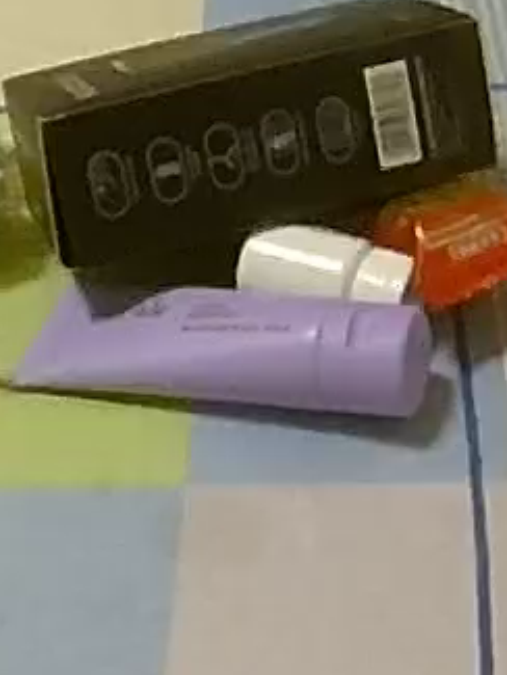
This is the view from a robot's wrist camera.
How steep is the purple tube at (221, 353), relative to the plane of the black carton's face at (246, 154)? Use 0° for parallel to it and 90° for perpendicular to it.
35 deg
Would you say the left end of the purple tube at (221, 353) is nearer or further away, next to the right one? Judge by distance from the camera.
further away
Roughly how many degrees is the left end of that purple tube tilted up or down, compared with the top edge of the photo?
2 deg up
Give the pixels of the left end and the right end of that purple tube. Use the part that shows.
(12, 345) and (431, 362)
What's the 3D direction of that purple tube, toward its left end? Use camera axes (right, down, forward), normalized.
(-0.94, -0.03, 0.34)
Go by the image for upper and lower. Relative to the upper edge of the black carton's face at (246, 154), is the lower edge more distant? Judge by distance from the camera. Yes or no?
yes
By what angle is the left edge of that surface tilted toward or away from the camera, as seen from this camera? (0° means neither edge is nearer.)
16 deg toward
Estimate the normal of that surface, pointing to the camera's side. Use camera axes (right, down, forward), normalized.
(0.27, 0.30, -0.91)
